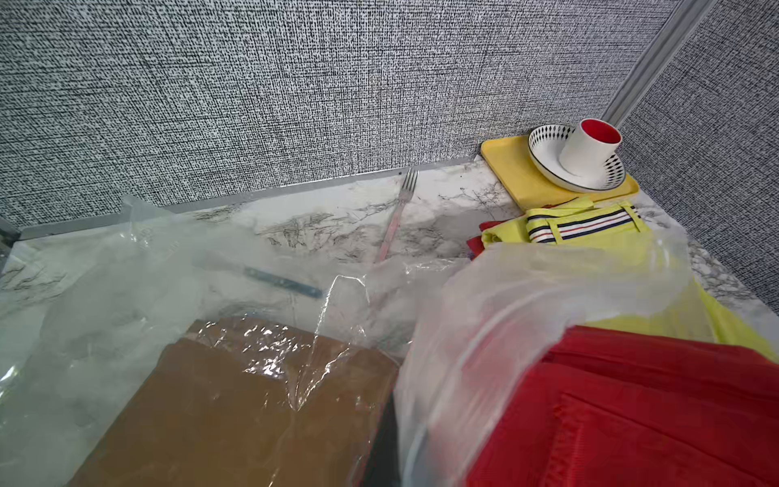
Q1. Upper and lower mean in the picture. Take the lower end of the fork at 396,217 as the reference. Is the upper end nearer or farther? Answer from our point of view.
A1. Farther.

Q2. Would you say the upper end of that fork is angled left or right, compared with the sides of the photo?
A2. Right.

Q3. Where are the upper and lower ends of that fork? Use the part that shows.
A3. 415,169 and 378,263

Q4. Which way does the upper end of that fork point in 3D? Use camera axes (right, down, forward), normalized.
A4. [0.31, -0.75, 0.58]

